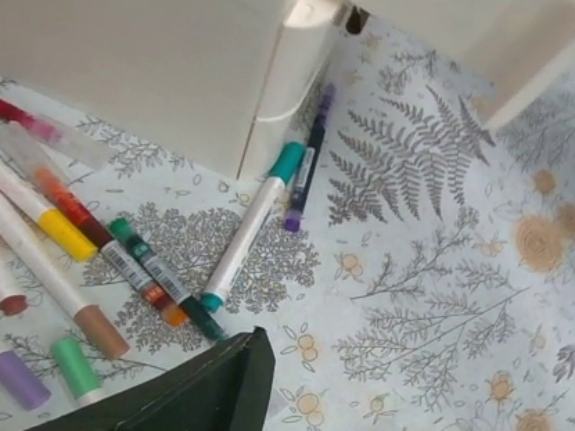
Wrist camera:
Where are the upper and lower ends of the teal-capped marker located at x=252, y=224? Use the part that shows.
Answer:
x=298, y=142 and x=205, y=308
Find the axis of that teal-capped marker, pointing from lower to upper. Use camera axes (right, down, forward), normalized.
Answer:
x=0.42, y=-0.81, z=0.41
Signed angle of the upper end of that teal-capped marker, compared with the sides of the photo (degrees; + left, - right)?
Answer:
-29
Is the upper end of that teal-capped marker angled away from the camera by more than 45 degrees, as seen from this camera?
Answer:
No.
